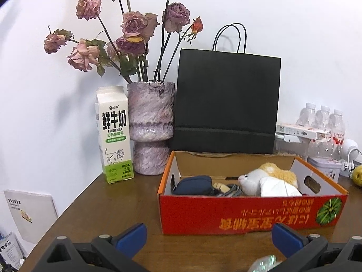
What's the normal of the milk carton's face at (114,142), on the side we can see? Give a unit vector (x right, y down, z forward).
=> x=0.51, y=0.15, z=-0.85
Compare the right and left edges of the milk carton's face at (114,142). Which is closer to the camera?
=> The left edge
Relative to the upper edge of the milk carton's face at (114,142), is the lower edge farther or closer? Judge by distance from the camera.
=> Farther
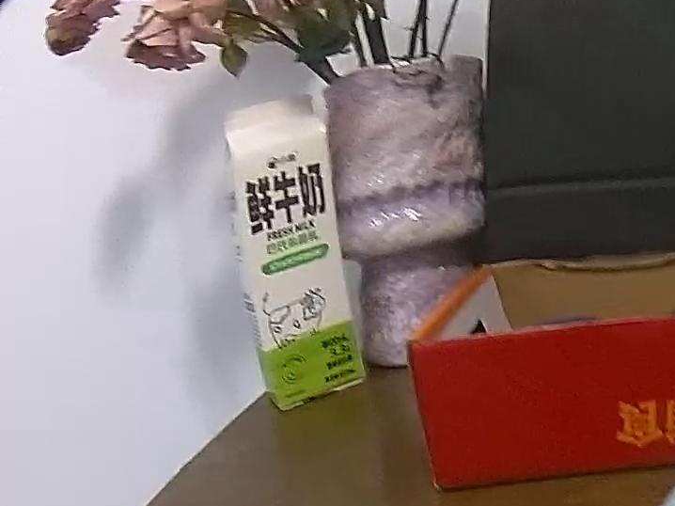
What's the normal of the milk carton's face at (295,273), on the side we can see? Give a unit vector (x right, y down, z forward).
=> x=0.23, y=0.00, z=-0.97
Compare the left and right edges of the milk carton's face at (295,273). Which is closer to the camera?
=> The left edge
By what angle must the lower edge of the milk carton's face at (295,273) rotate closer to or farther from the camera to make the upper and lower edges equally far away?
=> Turn it 1° closer to the camera
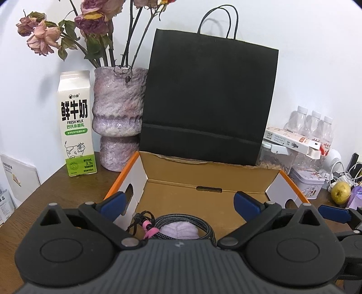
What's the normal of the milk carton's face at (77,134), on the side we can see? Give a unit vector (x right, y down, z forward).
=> x=0.52, y=0.37, z=-0.77
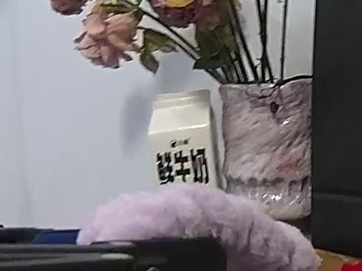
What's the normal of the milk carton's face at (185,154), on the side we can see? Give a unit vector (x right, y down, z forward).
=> x=-0.19, y=0.11, z=-0.98
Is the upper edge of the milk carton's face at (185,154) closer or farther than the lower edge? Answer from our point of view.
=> Closer
